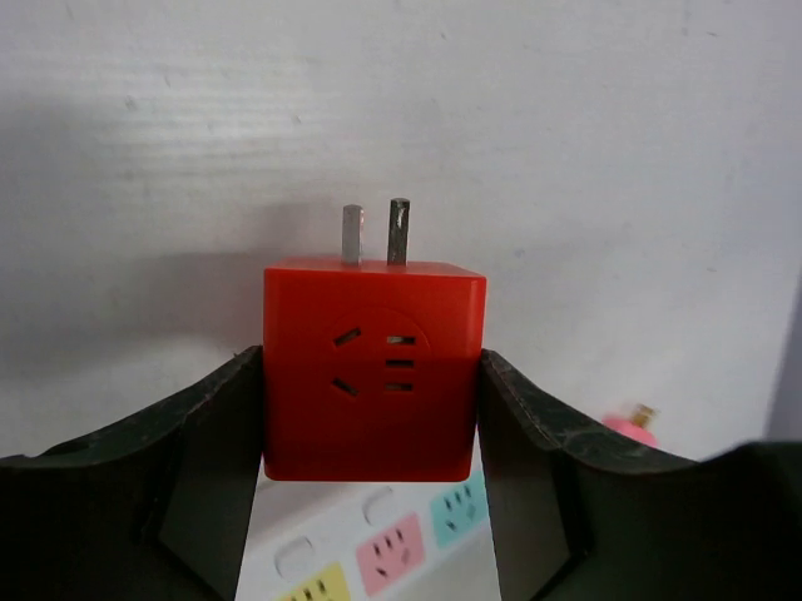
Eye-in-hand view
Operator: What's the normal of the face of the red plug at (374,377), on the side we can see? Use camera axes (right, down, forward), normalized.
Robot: x=0.13, y=0.15, z=-0.98
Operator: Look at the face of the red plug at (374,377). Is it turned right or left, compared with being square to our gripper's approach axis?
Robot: right
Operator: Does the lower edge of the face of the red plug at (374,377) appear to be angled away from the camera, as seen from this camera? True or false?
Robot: true
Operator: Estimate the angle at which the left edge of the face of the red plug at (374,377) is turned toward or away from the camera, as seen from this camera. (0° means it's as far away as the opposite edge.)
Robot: toward by 5°
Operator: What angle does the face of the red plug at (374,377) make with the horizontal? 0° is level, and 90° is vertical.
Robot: 26°
